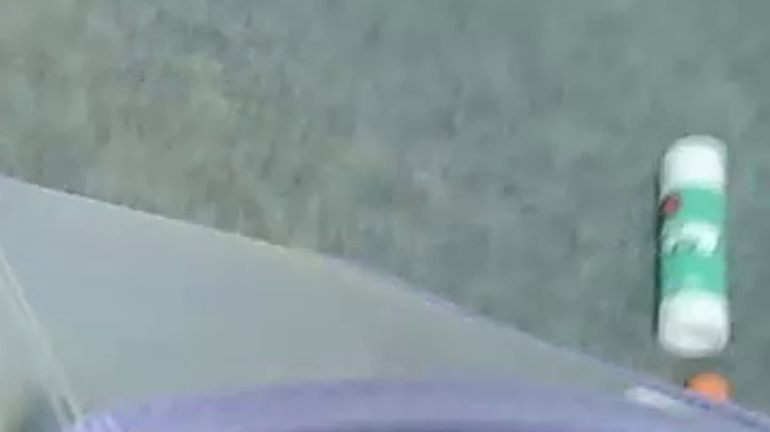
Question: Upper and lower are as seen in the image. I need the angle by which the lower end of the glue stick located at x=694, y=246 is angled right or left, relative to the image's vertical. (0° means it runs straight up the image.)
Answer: 1° left

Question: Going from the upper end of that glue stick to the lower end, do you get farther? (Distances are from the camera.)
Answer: No

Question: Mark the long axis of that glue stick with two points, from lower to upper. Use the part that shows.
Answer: x=692, y=356 and x=695, y=136

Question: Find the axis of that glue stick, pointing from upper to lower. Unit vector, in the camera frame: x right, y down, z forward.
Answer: x=-0.17, y=0.74, z=-0.66

